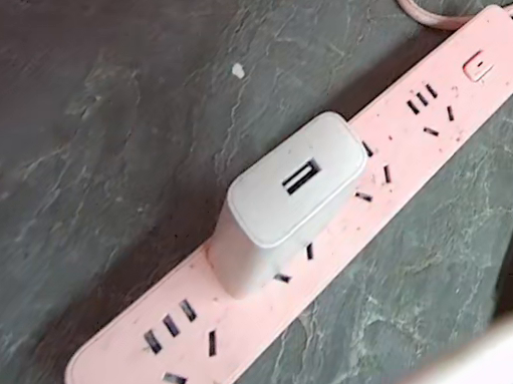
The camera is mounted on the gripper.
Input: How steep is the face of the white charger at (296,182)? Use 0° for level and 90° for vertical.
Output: 0°
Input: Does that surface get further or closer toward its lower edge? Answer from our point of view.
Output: Closer
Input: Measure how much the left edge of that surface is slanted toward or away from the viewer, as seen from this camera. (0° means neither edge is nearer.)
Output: Toward the viewer by 9°
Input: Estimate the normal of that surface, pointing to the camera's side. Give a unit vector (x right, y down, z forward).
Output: [0.12, -0.31, -0.94]
